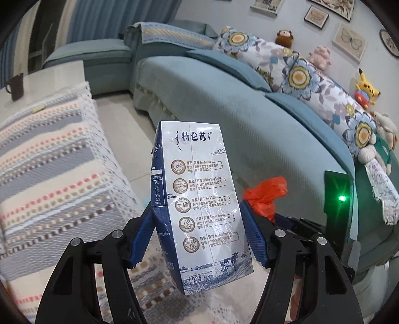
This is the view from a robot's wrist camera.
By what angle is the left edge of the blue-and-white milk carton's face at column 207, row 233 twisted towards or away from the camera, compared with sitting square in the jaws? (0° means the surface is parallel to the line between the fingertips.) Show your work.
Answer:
Normal (right, down, forward): (0.22, -0.44, -0.87)
Line between the fingertips: (1.00, 0.01, 0.01)
Result: Towards by 12 deg.
